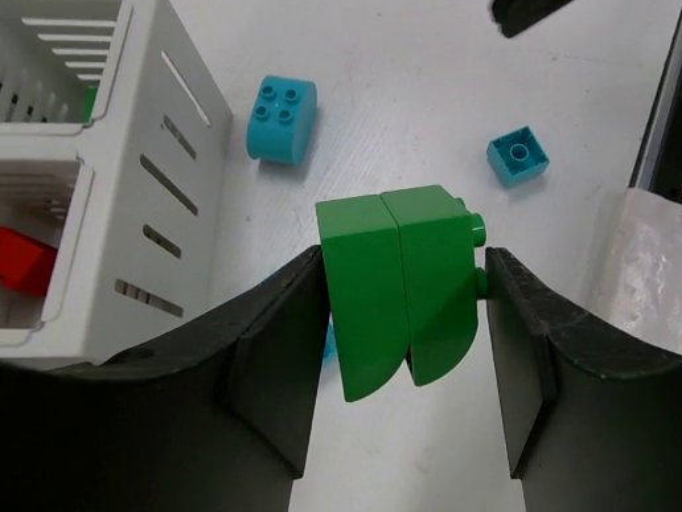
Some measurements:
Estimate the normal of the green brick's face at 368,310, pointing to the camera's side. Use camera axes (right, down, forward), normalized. (0.06, 0.39, -0.92)
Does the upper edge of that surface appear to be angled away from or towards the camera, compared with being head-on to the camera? towards
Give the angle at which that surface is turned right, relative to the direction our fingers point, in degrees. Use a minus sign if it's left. 14
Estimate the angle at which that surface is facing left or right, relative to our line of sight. 7° right
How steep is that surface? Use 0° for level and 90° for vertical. 40°
